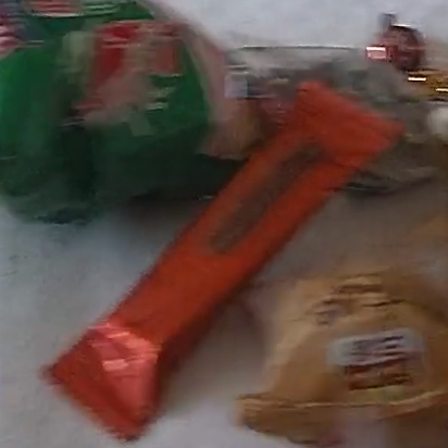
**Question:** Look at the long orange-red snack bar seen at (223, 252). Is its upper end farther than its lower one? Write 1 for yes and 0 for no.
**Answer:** 1

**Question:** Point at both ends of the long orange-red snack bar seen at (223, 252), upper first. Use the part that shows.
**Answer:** (362, 94) and (82, 408)

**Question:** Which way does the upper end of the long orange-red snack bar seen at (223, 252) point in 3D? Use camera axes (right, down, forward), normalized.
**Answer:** x=0.64, y=-0.71, z=0.29

